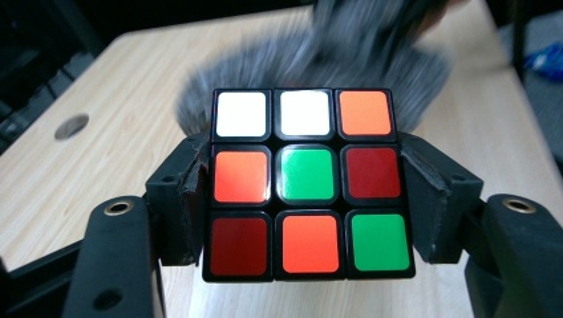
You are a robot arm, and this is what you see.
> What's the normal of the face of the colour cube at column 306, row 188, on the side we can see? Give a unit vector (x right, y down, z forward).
[-0.02, -0.32, -0.95]
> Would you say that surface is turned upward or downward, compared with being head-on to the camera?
upward
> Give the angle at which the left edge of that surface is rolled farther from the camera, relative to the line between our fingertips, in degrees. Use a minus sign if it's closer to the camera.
1
